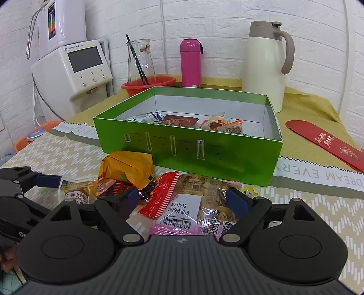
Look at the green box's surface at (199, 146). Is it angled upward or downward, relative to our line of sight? down
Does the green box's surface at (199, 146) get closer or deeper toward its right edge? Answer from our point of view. closer
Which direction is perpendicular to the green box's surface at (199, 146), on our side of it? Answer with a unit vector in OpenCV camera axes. [-0.36, 0.53, -0.77]
